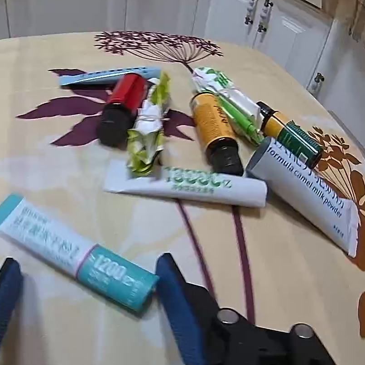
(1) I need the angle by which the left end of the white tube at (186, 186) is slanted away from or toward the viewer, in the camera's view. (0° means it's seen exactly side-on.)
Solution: Toward by 8°
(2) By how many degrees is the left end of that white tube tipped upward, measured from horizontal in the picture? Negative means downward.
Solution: 5
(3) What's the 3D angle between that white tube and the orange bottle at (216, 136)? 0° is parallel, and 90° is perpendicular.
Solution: 78°
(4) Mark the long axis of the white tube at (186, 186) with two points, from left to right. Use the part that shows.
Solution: (104, 180) and (266, 193)
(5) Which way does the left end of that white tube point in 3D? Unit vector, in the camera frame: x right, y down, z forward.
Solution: x=-0.99, y=-0.07, z=-0.11
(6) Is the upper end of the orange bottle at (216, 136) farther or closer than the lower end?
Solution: Farther
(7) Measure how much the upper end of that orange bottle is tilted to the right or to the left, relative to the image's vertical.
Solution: Left by 22°
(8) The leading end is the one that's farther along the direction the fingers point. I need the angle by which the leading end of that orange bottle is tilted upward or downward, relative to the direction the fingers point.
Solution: Up by 44°
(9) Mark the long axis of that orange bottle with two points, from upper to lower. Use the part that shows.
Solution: (198, 94) and (232, 179)
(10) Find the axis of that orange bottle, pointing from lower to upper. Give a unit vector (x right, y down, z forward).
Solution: x=-0.20, y=-0.84, z=0.50
